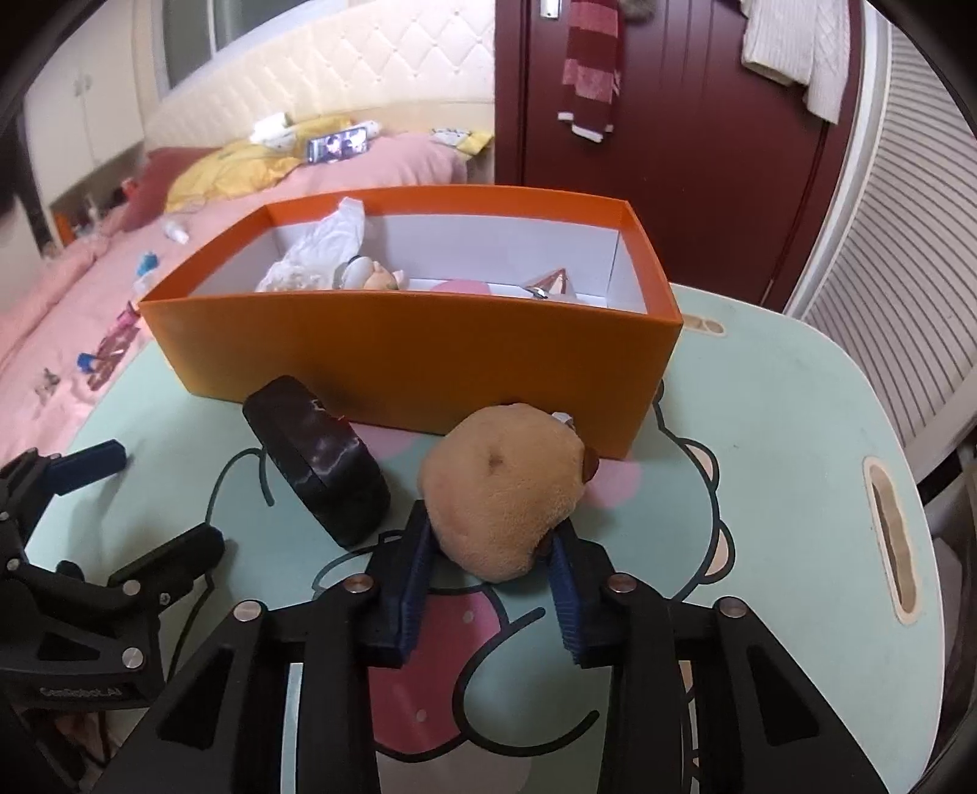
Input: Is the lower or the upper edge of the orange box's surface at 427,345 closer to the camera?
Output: The upper edge.
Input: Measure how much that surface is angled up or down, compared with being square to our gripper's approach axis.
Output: Down by 35°.
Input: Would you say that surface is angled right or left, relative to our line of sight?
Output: Left.
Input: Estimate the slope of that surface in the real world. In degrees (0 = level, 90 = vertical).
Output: 89°.
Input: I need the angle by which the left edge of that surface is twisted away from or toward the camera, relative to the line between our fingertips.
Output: Away from the camera by 10°.
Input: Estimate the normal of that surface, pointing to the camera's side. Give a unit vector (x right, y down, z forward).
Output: x=-0.16, y=0.72, z=-0.67
